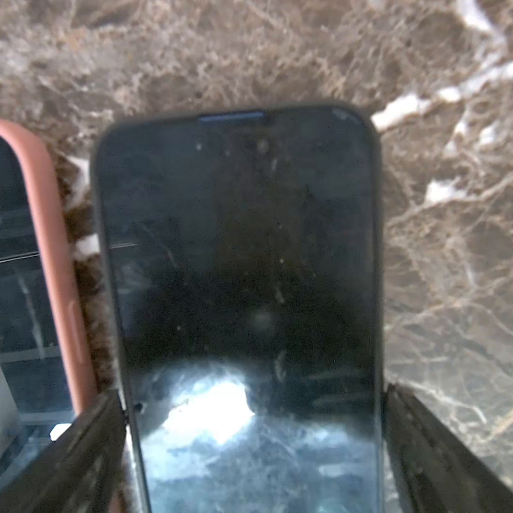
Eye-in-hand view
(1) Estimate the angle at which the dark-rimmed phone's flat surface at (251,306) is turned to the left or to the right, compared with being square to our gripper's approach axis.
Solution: 0°
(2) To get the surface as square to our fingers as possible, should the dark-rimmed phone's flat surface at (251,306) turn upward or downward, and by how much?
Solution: turn it 16° downward
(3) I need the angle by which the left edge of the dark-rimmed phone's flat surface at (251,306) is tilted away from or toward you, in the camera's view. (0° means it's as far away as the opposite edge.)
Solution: 0°
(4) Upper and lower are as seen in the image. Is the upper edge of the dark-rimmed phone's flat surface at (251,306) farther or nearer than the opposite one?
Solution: nearer
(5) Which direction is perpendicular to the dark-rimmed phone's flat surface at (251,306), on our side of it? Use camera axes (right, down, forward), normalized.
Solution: x=0.01, y=0.28, z=-0.96
